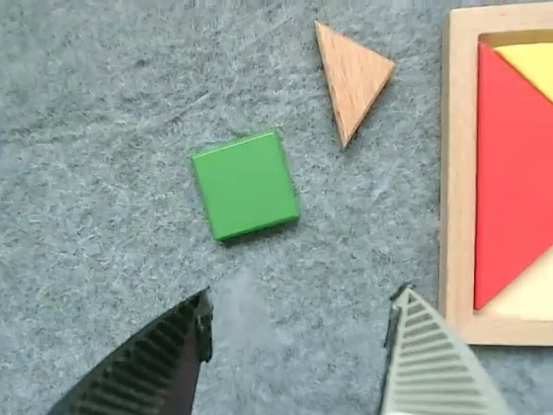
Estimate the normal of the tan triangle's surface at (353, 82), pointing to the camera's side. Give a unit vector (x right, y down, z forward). [-0.11, -0.02, -0.99]
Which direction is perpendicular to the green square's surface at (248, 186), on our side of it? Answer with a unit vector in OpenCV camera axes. [-0.05, 0.00, -1.00]
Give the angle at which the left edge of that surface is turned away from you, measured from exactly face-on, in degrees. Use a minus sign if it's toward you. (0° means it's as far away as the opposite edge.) 7
